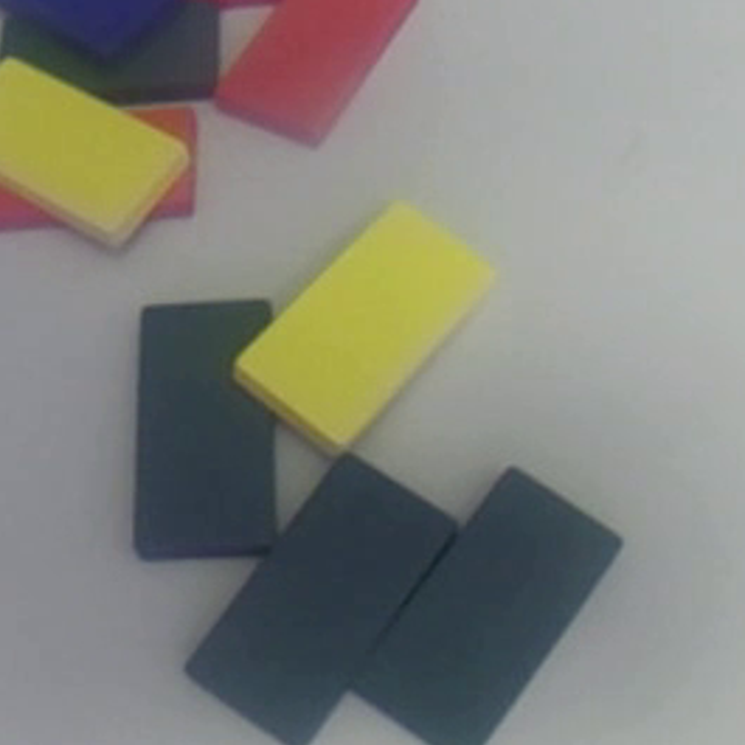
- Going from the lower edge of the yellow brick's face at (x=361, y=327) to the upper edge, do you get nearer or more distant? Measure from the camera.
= more distant
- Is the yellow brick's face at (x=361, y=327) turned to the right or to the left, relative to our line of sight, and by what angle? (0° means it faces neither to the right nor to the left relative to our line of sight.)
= 7° to the right
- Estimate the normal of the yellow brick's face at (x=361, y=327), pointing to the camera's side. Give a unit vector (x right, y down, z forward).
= x=0.12, y=-0.43, z=-0.89
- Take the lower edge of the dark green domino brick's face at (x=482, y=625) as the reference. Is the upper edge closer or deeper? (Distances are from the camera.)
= deeper
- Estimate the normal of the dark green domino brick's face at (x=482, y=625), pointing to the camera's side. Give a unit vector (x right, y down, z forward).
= x=-0.01, y=-0.44, z=-0.90
